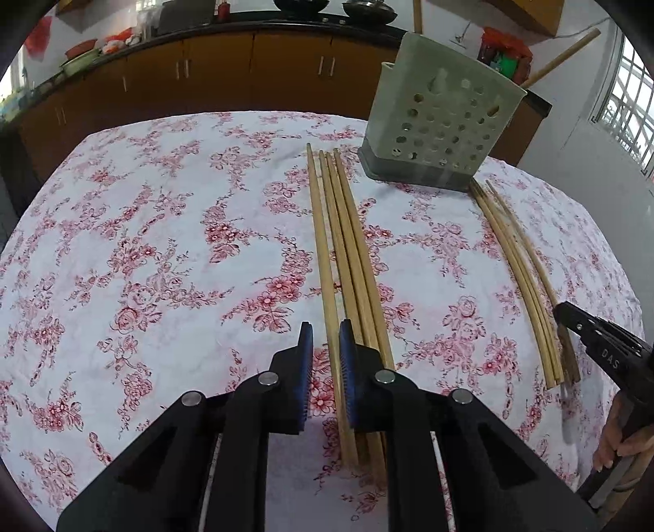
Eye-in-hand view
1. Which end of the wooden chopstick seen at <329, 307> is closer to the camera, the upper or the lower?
the lower end
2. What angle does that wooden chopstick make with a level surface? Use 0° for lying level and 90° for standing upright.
0 degrees
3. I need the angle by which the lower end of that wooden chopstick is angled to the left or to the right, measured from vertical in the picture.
7 degrees to the right
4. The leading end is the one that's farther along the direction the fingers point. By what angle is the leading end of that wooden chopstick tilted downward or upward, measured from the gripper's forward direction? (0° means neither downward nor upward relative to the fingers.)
40 degrees upward
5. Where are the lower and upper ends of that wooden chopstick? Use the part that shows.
<349, 469> and <309, 143>
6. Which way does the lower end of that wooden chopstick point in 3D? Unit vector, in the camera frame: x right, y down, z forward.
(0.11, 0.82, -0.56)
